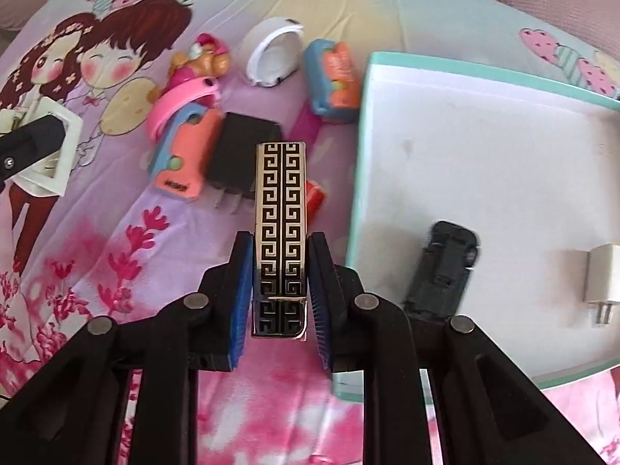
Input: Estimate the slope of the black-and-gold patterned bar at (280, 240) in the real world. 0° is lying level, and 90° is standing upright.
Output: 4°
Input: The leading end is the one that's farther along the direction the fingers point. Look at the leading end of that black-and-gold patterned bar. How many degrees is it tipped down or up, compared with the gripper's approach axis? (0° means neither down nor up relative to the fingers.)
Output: up by 53°
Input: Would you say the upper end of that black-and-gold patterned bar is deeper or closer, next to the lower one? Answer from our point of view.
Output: deeper
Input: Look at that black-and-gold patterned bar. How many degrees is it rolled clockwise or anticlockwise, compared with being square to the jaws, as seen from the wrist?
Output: clockwise by 1°
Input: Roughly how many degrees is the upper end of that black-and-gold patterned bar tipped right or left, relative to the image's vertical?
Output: right by 1°
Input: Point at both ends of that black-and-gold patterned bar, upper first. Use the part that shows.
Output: (282, 140) and (278, 338)
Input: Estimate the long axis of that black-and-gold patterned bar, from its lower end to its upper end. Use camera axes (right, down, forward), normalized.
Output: (-0.01, -0.99, 0.15)
